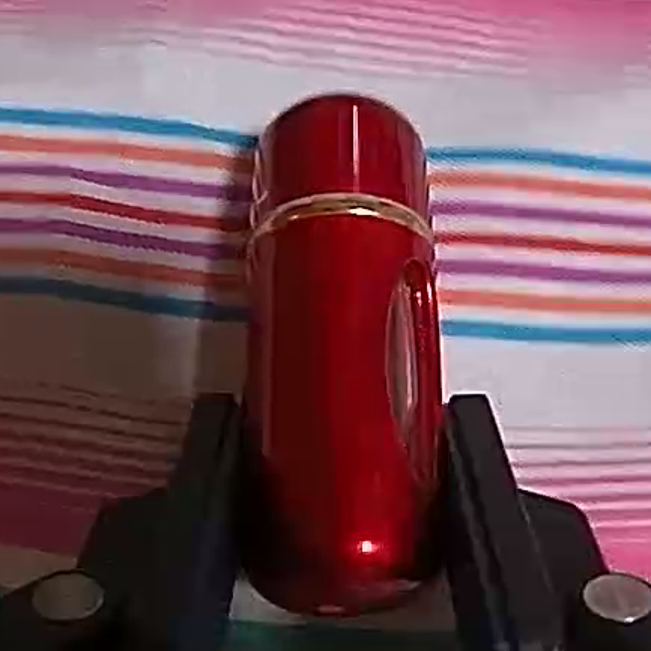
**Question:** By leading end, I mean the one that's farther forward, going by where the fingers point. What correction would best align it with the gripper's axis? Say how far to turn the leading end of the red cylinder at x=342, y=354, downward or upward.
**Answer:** turn it downward by 46 degrees

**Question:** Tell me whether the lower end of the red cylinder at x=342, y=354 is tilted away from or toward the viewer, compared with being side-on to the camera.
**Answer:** toward the viewer

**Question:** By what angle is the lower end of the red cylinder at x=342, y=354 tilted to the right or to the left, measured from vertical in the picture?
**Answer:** to the left by 1 degree

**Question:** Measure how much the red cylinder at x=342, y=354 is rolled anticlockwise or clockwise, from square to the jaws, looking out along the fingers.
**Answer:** clockwise by 1 degree

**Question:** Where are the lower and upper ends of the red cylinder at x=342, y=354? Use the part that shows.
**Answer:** x=339, y=612 and x=345, y=95

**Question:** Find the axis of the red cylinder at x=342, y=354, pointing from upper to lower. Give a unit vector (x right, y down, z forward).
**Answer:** x=-0.02, y=0.94, z=-0.34

